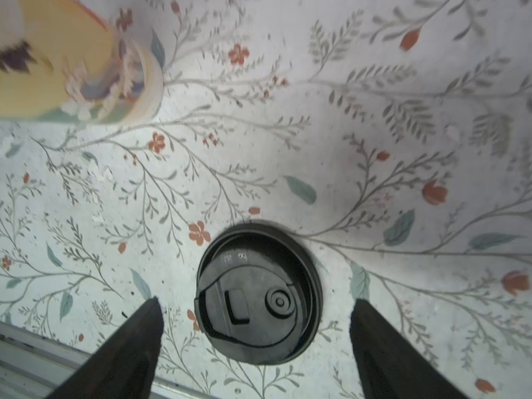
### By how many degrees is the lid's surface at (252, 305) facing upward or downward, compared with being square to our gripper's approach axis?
Upward by 22 degrees

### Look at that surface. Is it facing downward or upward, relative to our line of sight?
Downward

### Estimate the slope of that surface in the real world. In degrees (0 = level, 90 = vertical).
2 degrees

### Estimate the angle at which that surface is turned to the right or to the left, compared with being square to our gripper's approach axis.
To the left by 17 degrees

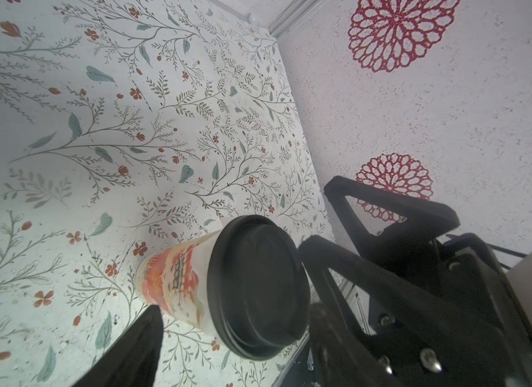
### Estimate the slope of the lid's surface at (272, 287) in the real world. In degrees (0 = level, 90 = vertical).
9 degrees

